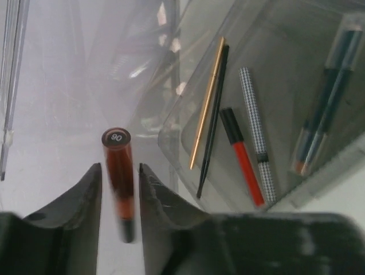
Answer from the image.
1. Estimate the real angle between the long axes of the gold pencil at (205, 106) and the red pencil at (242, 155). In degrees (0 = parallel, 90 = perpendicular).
38°
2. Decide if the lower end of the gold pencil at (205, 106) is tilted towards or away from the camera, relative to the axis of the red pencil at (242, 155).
away
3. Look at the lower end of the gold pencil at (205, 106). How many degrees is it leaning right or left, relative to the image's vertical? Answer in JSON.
{"direction": "left", "degrees": 14}
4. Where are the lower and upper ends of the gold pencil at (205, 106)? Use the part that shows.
(189, 168) and (223, 37)
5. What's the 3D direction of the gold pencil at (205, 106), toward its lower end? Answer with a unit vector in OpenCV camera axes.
(-0.22, 0.94, 0.24)
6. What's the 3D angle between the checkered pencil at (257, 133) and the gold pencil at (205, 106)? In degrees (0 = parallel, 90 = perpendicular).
30°
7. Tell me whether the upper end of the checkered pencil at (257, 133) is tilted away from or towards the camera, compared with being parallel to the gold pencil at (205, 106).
away
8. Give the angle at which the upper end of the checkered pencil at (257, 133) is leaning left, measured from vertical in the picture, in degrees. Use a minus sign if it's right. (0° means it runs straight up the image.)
12
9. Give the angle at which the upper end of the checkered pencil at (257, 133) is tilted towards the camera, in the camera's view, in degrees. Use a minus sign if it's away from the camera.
-4
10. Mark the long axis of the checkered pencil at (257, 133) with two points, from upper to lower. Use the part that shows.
(243, 67) and (271, 203)
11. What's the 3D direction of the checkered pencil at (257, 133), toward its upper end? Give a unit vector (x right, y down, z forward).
(-0.16, -0.98, 0.11)
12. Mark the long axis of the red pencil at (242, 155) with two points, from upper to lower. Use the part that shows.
(225, 108) and (260, 205)
